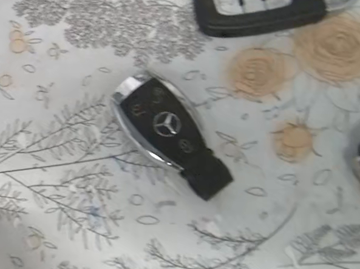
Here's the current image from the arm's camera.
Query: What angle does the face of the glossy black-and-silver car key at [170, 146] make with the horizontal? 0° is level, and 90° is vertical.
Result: 1 degree
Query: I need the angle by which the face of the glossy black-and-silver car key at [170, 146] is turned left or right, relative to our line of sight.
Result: 5 degrees right
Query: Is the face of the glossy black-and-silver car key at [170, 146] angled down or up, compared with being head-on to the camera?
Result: up
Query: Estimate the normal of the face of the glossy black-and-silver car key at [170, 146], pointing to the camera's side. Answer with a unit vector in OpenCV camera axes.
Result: [0.10, -0.24, -0.96]
